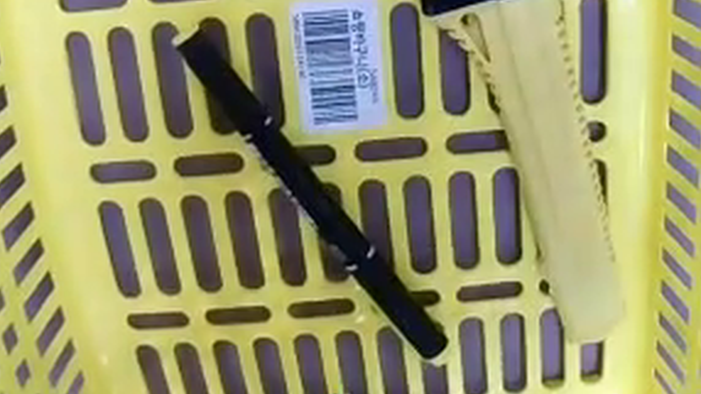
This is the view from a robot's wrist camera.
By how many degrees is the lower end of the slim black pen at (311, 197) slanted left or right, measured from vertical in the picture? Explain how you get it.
Ends: lower (440, 353); upper (188, 35)
Result: Right by 38 degrees.
